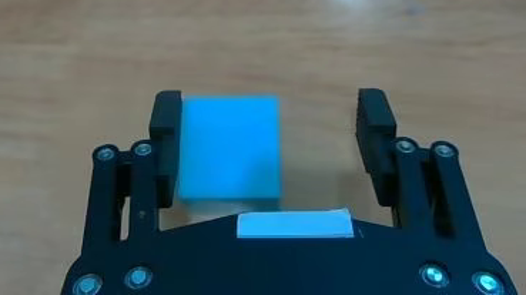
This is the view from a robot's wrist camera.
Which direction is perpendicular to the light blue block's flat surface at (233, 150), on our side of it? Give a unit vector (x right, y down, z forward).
[-0.05, -0.25, -0.97]
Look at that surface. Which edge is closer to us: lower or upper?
the lower edge
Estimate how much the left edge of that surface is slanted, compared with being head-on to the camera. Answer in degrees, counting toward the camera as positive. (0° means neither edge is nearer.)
-6
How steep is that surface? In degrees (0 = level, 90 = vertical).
2 deg
